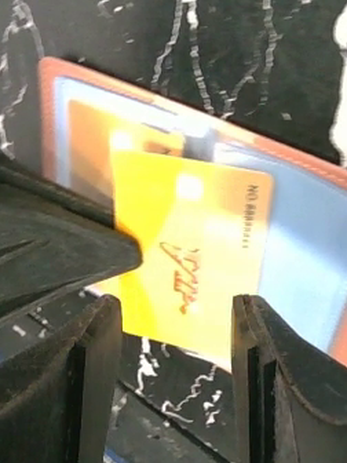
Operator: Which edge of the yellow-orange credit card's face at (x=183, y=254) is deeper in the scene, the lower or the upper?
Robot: Lower
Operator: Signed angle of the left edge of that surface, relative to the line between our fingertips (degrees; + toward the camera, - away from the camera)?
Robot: -18
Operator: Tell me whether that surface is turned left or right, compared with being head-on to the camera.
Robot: Left
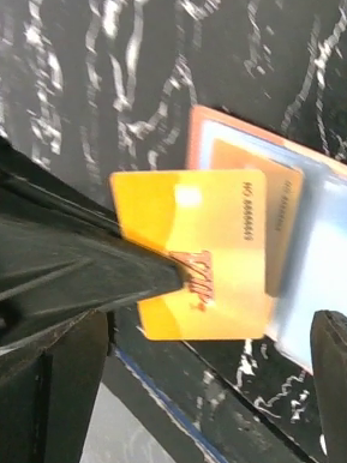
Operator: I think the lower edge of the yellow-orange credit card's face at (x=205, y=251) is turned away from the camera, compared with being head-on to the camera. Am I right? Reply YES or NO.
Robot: YES
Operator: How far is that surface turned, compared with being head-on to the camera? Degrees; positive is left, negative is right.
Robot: 8
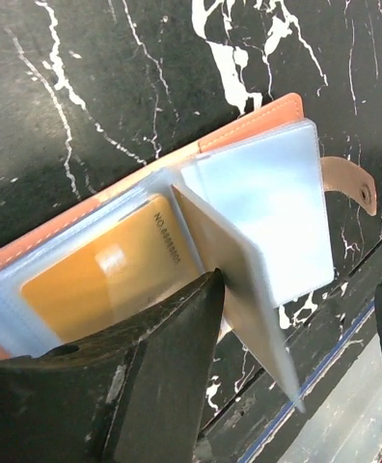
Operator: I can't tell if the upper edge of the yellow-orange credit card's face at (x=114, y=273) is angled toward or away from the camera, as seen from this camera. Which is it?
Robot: Toward
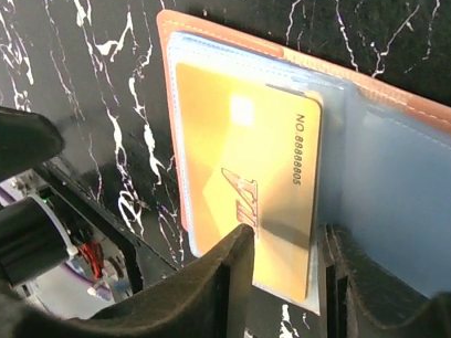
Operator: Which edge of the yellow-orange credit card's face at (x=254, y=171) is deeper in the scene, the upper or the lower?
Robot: Lower
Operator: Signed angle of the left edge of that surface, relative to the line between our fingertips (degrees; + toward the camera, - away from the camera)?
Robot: -34
